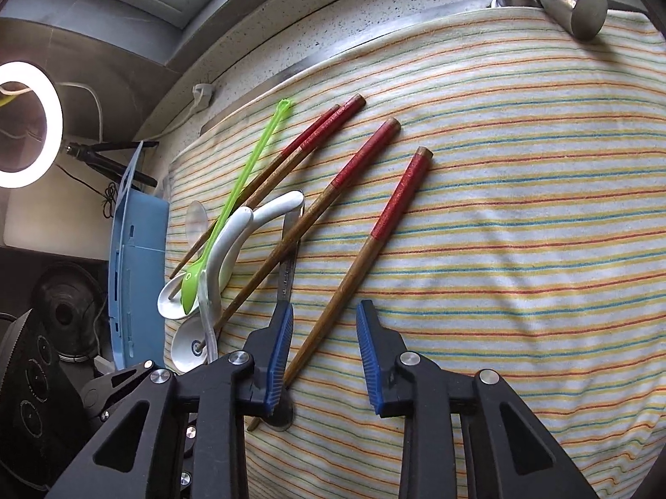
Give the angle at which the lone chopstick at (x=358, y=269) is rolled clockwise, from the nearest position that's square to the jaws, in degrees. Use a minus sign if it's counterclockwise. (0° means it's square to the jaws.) 28
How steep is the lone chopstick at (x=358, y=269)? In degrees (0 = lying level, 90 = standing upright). 2 degrees
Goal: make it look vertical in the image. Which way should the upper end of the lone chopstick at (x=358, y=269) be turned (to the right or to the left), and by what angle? Turn it 31 degrees to the left
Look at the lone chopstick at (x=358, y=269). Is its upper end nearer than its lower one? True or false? True
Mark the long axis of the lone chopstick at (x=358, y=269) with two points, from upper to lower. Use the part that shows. (x=427, y=148) and (x=282, y=385)
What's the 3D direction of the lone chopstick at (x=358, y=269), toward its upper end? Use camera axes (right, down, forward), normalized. x=0.48, y=-0.84, z=-0.25
